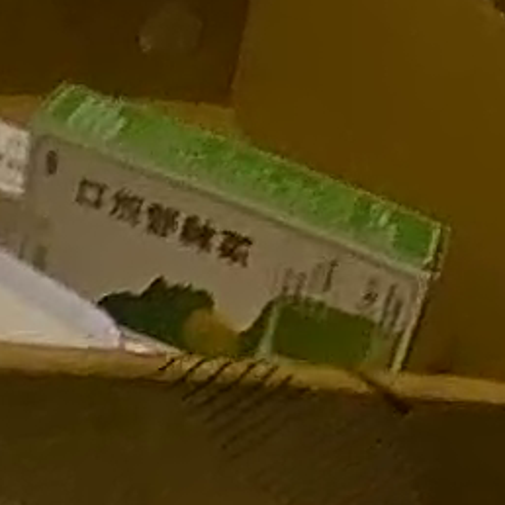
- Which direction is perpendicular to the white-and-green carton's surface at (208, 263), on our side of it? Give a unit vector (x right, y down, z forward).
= [-0.25, 0.38, -0.89]
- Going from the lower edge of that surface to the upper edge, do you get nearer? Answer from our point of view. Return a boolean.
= True
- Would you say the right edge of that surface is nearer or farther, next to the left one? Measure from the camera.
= Nearer.
